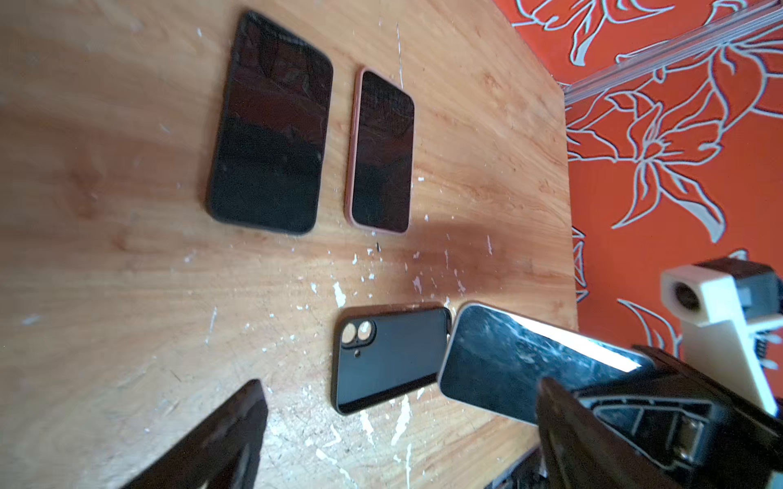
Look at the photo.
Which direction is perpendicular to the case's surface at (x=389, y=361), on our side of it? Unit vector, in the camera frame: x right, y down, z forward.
x=0.64, y=-0.07, z=-0.77
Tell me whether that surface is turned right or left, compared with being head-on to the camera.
Right
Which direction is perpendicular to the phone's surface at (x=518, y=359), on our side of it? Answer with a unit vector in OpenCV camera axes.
x=-0.05, y=0.11, z=-0.99
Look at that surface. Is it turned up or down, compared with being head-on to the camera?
Down
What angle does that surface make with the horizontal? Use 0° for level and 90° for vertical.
44 deg
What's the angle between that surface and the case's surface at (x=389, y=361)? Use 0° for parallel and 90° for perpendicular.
44 deg
